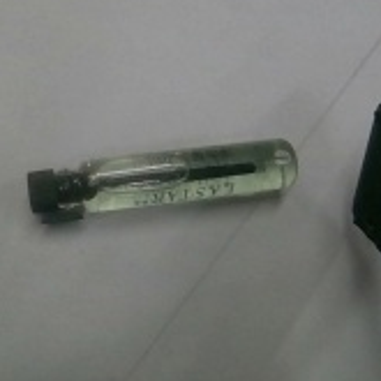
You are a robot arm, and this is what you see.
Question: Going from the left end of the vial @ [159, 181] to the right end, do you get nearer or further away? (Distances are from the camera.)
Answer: further away

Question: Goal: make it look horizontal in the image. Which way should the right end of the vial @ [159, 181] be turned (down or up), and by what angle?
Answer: turn it 8 deg down

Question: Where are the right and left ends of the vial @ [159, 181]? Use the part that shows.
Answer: [297, 161] and [29, 200]

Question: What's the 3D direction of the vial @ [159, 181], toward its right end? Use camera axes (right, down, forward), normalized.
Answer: [0.95, -0.15, 0.29]

